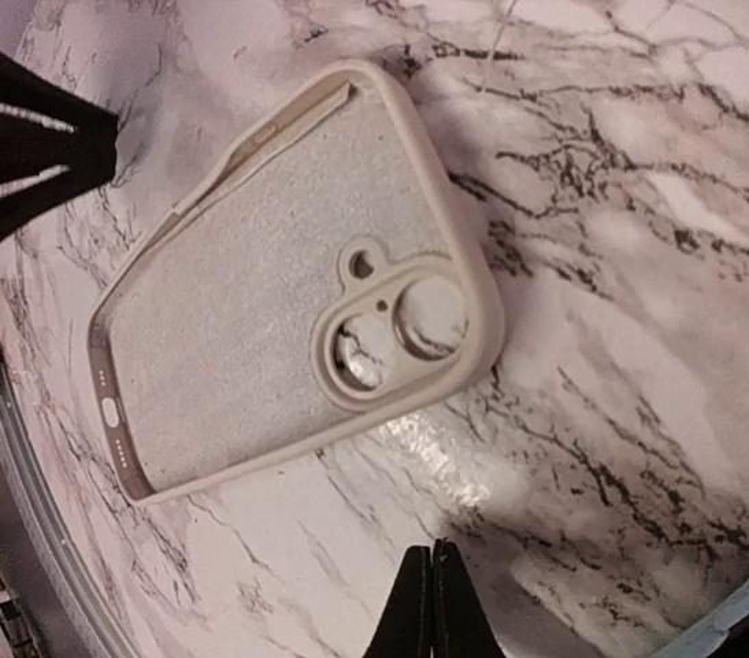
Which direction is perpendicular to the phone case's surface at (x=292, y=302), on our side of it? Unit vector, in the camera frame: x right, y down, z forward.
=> (-0.55, 0.04, -0.84)
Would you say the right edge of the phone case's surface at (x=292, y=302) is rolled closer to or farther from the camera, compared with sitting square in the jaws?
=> closer to the camera
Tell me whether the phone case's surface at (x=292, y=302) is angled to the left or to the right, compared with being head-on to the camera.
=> to the left
